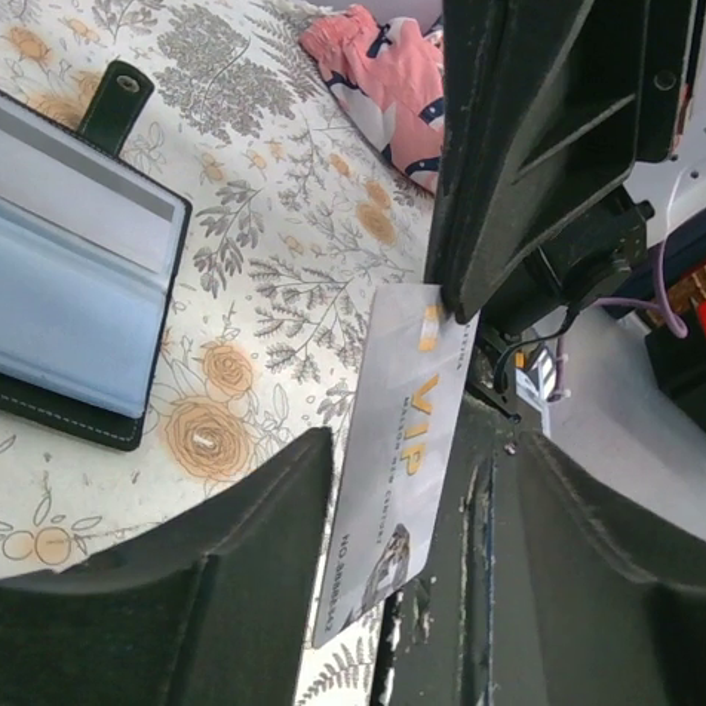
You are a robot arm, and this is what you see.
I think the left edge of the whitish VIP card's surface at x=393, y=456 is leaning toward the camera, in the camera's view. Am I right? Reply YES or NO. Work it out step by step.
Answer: Normal (right, down, forward): (0.79, 0.24, -0.57)
Result: YES
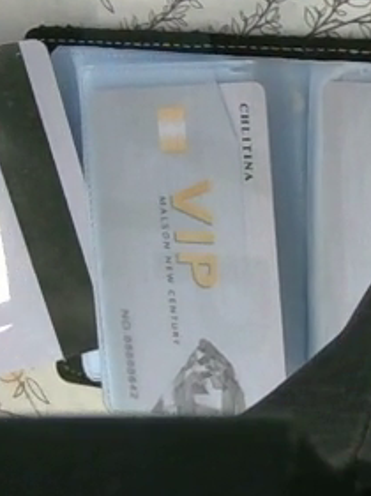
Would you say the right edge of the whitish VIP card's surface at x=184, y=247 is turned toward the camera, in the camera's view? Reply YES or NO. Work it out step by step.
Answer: Normal (right, down, forward): (-0.55, 0.26, -0.79)
Result: YES
